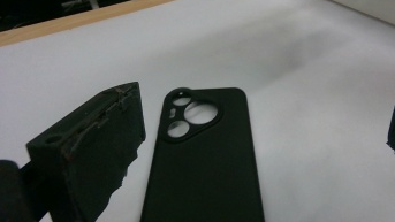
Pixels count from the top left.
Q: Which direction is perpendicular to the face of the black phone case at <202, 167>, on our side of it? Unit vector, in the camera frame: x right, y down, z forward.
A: (-0.11, -0.68, -0.73)
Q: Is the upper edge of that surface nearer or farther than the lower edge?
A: Farther.
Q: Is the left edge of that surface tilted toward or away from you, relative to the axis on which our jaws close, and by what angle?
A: Toward by 1 degree.
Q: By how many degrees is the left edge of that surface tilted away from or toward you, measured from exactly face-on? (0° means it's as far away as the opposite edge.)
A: Away by 7 degrees.
